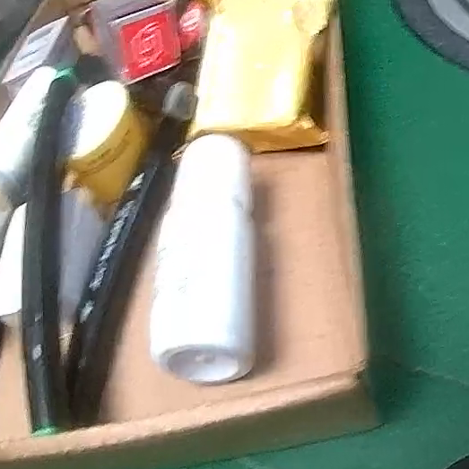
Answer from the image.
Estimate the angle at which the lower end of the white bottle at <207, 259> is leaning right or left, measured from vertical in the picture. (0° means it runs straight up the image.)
3° left.

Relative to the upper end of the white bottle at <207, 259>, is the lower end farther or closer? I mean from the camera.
Closer.

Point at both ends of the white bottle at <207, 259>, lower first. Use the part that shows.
<208, 385> and <219, 134>

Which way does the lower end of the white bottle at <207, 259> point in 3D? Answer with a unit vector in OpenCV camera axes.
x=-0.04, y=0.81, z=-0.59

